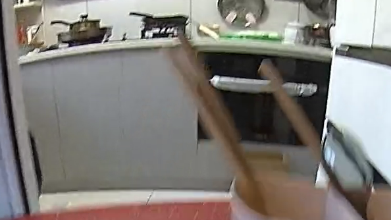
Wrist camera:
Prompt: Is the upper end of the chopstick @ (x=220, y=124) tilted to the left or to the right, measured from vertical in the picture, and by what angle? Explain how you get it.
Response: Ends: upper (x=172, y=38); lower (x=263, y=214)
Result: 27 degrees left

